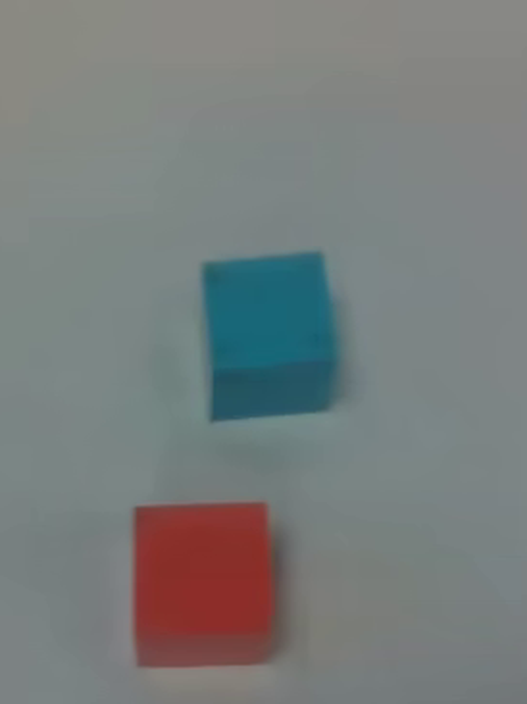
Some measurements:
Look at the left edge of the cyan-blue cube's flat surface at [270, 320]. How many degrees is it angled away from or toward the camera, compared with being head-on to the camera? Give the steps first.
Normal (right, down, forward): (0.06, -0.47, -0.88)
Result: toward the camera by 4 degrees

